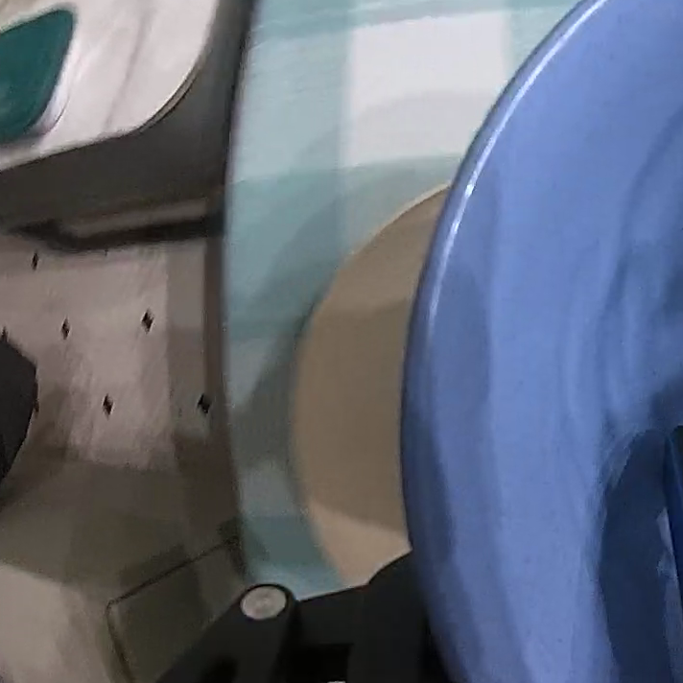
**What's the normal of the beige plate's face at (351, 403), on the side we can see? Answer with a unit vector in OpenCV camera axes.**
[-0.30, 0.02, -0.95]

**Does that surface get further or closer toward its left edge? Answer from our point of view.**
further

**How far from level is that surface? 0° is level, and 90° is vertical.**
4°

